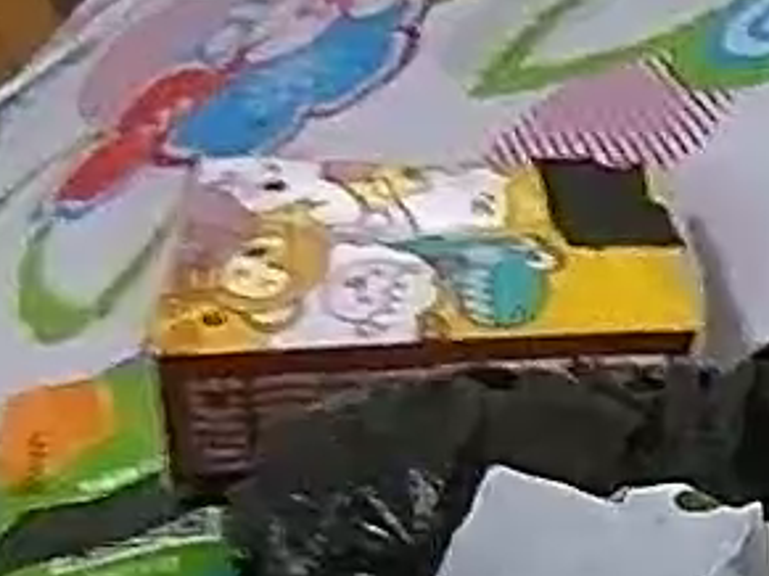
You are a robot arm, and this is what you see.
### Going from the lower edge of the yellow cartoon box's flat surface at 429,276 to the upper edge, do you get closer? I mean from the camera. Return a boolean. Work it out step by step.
Normal (right, down, forward): (-0.02, -0.87, -0.49)
Result: False

